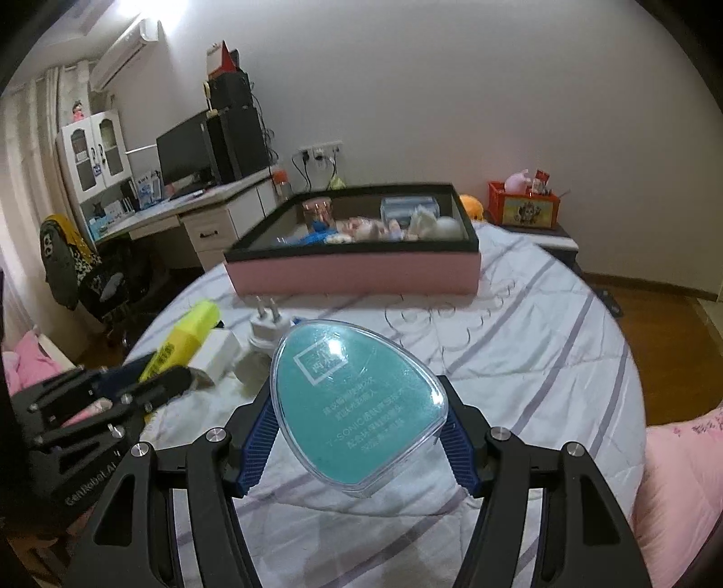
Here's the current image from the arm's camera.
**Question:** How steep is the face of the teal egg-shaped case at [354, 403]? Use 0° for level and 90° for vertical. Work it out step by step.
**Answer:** Normal (right, down, forward): x=-0.05, y=-0.69, z=-0.72
Up: x=-0.13, y=-0.81, z=-0.57
Result: 12°.

